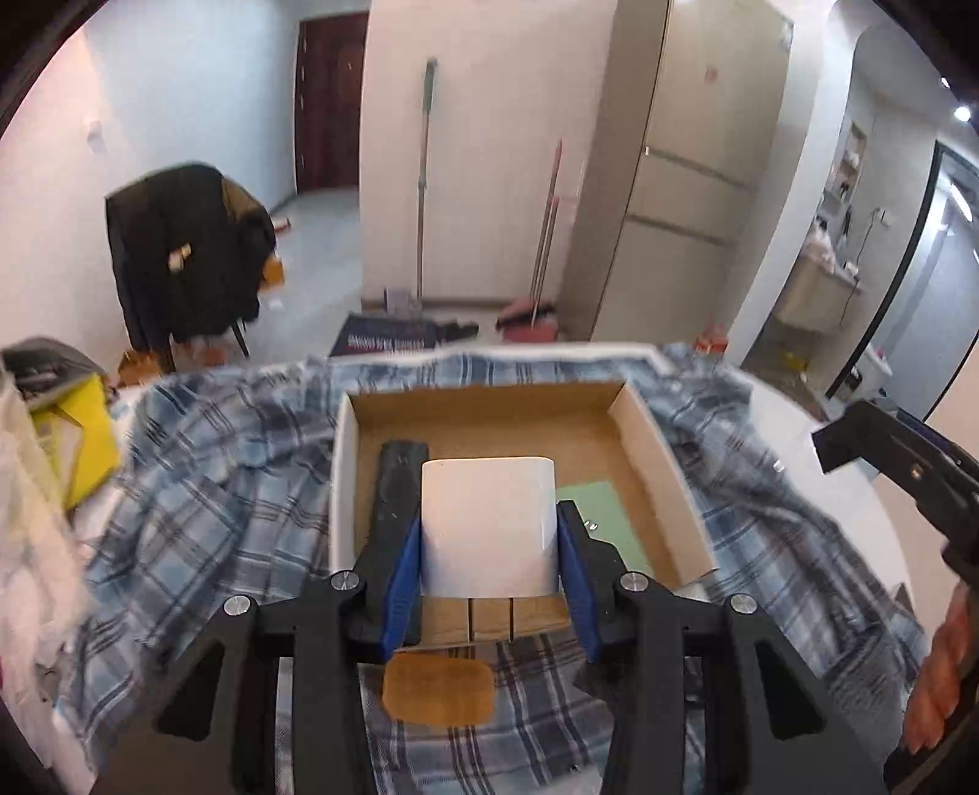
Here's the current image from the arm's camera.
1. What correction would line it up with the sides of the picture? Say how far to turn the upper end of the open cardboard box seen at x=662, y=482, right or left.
turn it 22 degrees right
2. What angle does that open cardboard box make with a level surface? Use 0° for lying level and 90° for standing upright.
4 degrees
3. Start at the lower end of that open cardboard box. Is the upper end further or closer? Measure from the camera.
further
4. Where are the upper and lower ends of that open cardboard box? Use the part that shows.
x=620, y=387 and x=697, y=580
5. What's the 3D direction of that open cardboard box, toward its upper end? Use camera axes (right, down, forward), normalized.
(-0.16, -0.76, 0.63)
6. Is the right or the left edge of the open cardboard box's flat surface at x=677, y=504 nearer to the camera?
right
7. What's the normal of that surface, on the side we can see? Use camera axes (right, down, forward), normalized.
(-0.97, -0.01, -0.26)
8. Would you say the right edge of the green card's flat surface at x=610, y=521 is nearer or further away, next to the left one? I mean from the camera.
further away
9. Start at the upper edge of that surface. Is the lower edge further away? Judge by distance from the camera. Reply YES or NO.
NO
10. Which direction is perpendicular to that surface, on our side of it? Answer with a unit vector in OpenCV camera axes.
(0.13, -0.74, -0.66)
